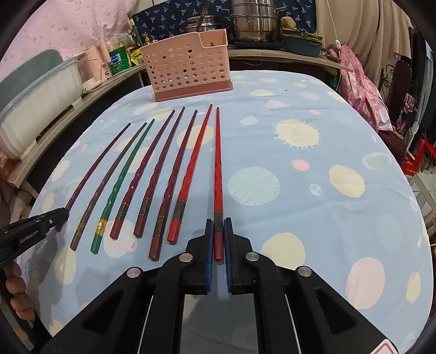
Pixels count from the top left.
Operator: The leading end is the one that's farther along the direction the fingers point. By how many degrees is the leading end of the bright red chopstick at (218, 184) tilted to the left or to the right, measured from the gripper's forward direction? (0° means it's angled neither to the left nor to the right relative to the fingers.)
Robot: left by 1 degree
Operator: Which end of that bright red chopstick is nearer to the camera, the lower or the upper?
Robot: lower
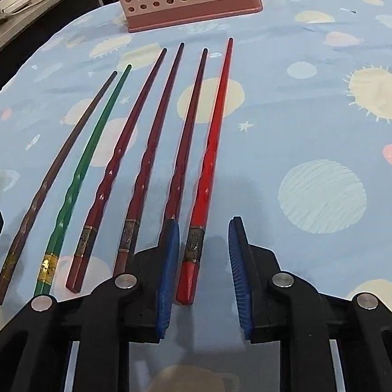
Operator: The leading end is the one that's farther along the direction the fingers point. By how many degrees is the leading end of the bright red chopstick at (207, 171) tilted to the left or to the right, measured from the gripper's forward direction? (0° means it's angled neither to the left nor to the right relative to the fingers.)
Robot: right by 11 degrees
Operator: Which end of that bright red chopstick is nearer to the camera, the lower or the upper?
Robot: lower
